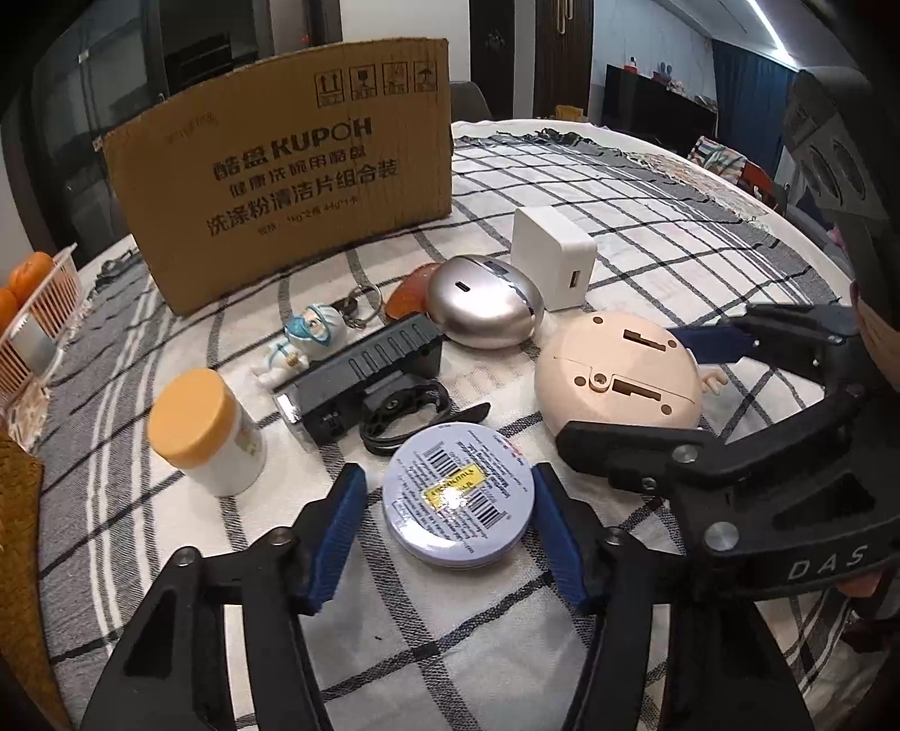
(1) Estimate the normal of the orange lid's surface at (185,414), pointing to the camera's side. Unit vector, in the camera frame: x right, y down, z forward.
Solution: (0.02, -0.64, -0.77)
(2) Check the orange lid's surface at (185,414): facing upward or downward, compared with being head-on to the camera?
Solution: up
